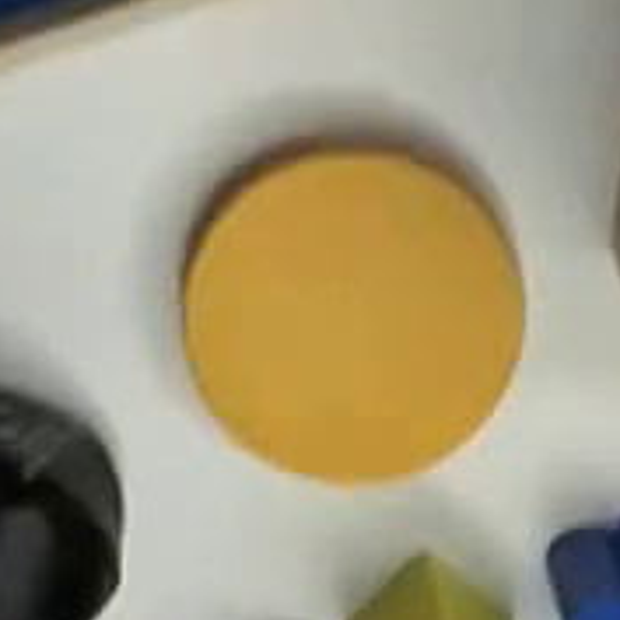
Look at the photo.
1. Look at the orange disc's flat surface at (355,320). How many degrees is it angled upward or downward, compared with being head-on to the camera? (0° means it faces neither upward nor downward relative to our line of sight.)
down by 17°
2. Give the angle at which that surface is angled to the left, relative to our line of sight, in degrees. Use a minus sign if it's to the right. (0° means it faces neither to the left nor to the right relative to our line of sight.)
-8
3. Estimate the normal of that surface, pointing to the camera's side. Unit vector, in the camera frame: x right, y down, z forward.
(0.11, 0.29, -0.95)
